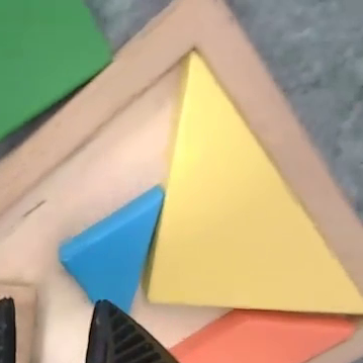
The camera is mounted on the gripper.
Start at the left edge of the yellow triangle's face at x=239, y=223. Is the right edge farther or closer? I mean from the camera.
Farther

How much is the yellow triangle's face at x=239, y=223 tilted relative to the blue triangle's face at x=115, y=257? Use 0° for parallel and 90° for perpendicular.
4°

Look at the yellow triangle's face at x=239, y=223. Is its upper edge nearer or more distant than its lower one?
Nearer

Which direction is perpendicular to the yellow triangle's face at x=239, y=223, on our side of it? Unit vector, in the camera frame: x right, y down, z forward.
(0.25, 0.28, -0.93)

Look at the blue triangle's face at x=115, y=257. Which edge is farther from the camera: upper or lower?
The lower edge

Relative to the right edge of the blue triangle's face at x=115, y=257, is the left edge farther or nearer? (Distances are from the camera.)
Nearer

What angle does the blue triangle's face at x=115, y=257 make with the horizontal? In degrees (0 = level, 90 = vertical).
3°

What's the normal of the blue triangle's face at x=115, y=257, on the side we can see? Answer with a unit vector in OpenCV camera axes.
(0.28, 0.35, -0.90)

